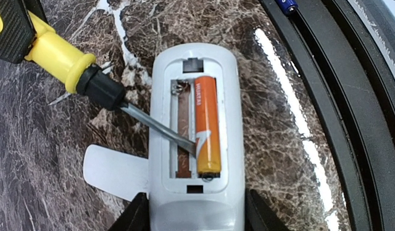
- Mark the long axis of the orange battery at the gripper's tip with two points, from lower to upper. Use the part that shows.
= x=209, y=177 and x=203, y=76
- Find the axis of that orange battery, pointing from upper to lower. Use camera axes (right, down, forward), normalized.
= [0.05, 0.95, -0.30]
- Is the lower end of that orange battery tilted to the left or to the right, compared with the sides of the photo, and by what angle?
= To the right by 3°
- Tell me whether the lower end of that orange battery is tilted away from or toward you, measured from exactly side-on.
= Toward me
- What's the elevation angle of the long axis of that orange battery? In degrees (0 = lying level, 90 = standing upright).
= 7°
